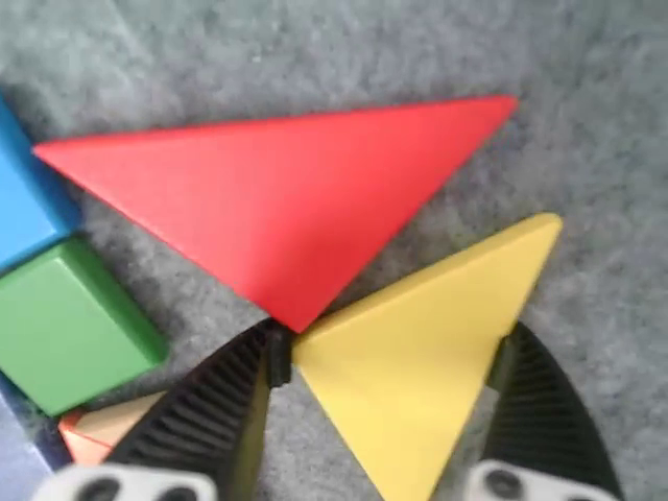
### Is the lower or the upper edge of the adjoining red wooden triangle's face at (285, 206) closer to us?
Upper.

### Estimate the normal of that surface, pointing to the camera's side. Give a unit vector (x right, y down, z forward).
(0.04, 0.37, -0.93)

